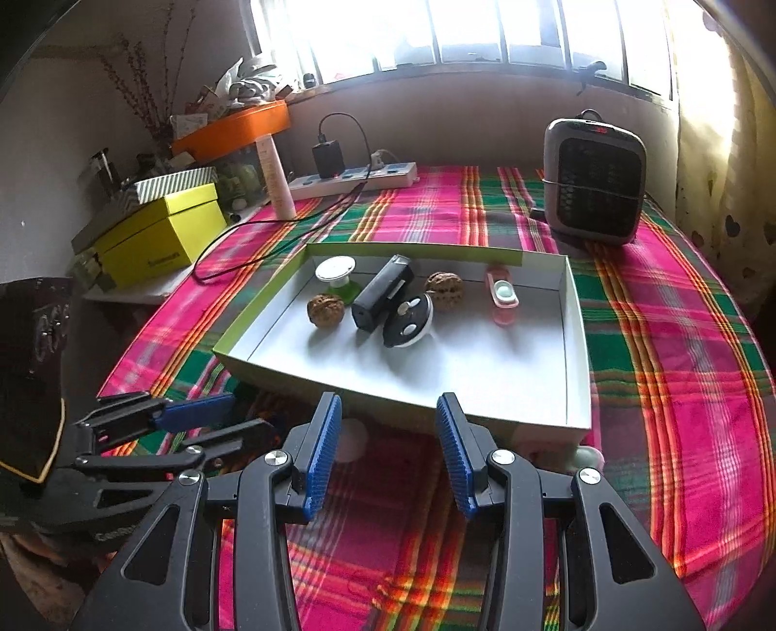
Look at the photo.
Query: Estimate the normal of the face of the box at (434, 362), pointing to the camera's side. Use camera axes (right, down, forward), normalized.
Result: x=-0.17, y=-0.71, z=-0.68
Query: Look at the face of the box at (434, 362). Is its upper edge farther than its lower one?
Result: Yes.
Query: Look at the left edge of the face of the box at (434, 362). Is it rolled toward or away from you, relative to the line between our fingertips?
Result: Away.
